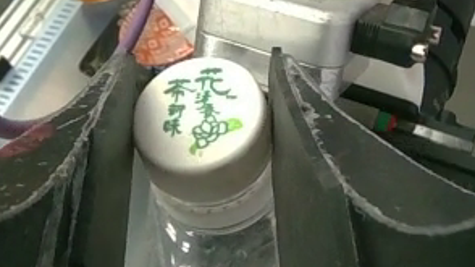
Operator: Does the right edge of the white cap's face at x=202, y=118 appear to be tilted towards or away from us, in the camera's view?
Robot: towards
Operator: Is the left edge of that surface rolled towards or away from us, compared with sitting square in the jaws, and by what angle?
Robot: away by 7 degrees
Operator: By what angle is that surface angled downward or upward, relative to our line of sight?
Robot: up by 32 degrees
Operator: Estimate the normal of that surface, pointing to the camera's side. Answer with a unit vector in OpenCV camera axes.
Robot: x=-0.08, y=-0.50, z=-0.86
